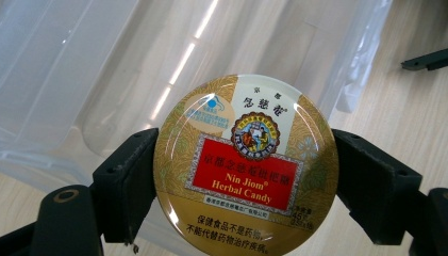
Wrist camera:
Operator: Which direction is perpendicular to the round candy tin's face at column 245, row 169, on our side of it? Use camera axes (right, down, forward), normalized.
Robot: x=0.03, y=-0.03, z=-1.00
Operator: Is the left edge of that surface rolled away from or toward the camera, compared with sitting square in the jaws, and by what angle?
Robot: 1° toward the camera
